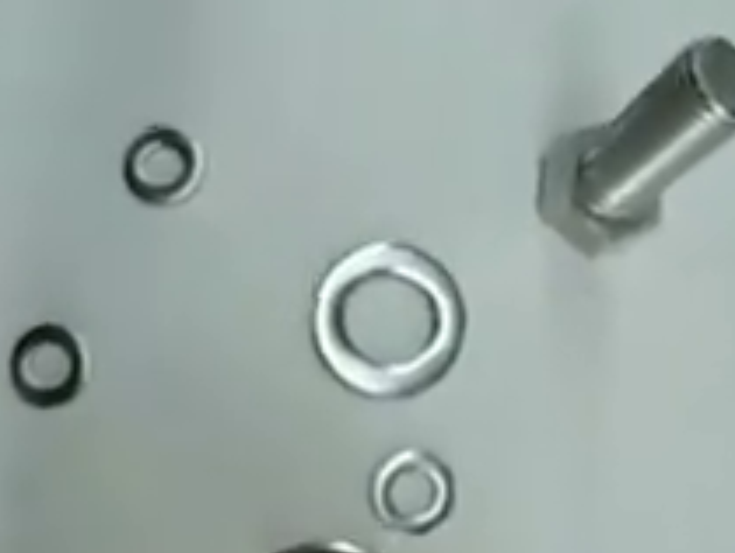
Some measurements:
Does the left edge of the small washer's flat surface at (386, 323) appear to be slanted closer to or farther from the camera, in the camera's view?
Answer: closer
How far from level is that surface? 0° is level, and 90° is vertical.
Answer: 0°
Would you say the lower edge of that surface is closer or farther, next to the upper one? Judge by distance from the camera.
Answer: closer
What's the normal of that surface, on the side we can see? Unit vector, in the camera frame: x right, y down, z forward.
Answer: x=0.14, y=-0.24, z=-0.96
